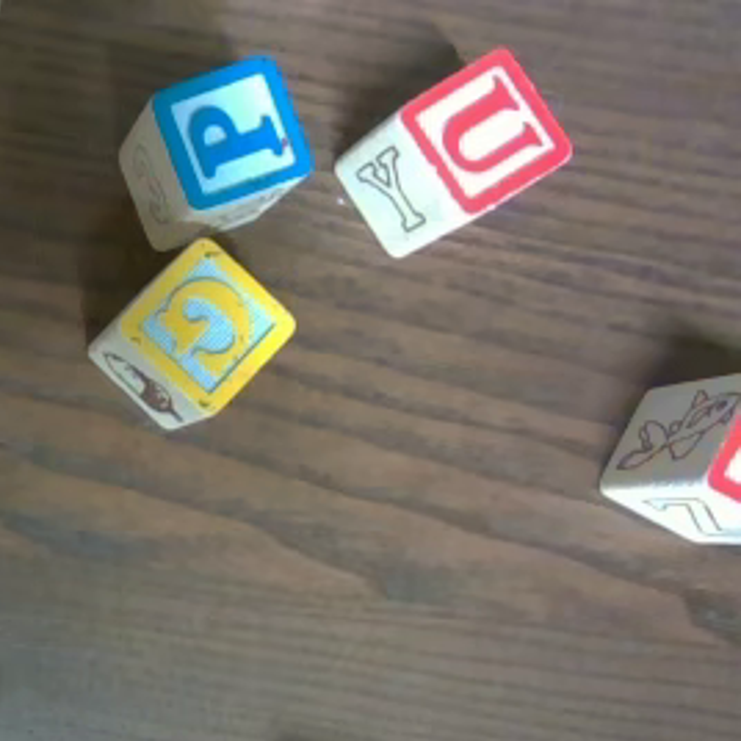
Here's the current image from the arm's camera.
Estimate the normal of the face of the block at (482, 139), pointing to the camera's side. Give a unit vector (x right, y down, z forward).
(0.47, -0.16, -0.87)
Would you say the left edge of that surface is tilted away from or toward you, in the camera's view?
Toward.
